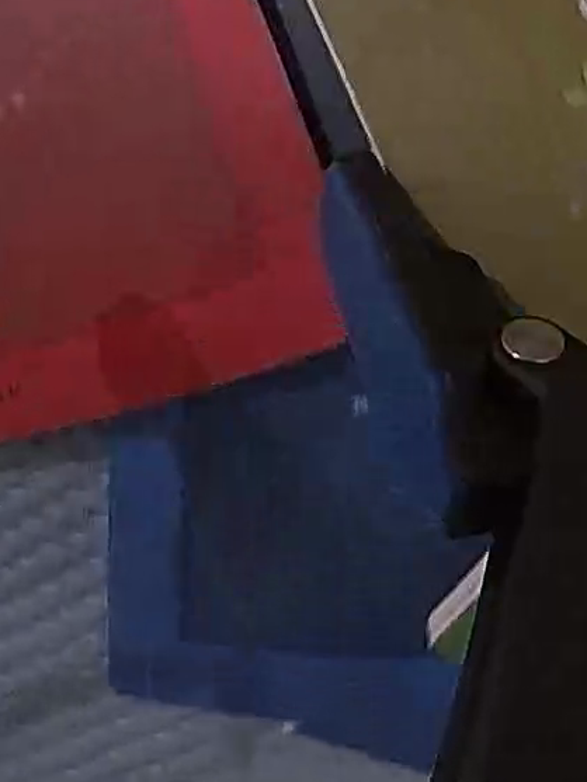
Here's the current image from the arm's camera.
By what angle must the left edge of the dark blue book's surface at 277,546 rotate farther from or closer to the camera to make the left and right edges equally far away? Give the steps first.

Normal (right, down, forward): [-0.30, 0.13, -0.94]
Result: turn it closer to the camera by 20°

